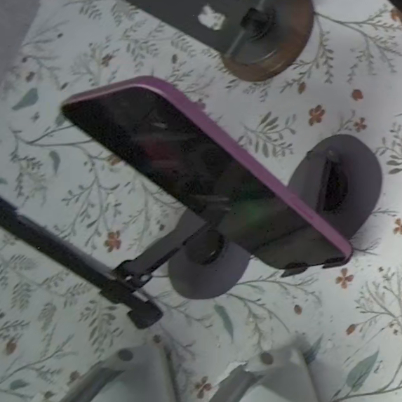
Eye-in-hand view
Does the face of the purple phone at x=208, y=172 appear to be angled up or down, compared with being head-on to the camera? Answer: down
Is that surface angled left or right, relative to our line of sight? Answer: left
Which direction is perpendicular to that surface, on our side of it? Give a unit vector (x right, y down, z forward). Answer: x=-0.47, y=0.75, z=-0.47
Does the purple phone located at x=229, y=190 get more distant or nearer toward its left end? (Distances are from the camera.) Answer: nearer
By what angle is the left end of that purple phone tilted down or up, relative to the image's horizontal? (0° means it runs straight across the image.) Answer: 39° up
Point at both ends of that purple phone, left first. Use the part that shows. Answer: x=95, y=81 and x=332, y=274
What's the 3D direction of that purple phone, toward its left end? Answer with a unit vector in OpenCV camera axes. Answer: x=-0.68, y=-0.65, z=-0.36
